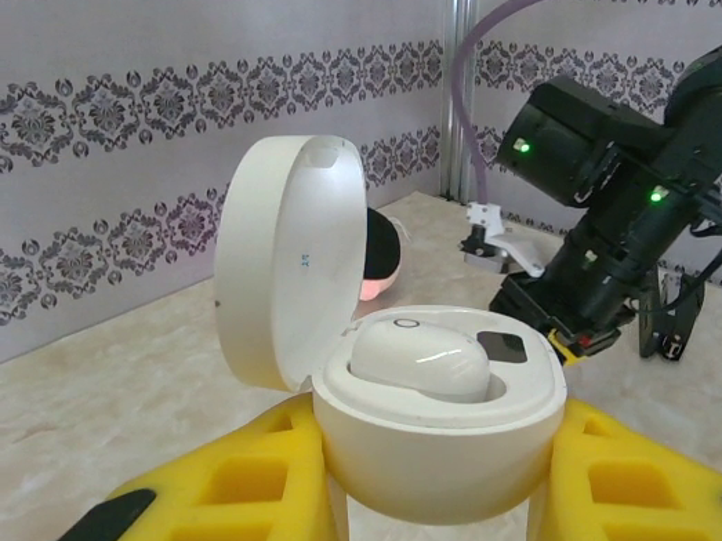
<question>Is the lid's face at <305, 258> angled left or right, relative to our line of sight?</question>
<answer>Right</answer>
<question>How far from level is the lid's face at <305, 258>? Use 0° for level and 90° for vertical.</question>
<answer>88 deg</answer>
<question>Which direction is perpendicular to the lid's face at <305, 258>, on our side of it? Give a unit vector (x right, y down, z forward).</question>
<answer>(0.97, 0.04, -0.23)</answer>
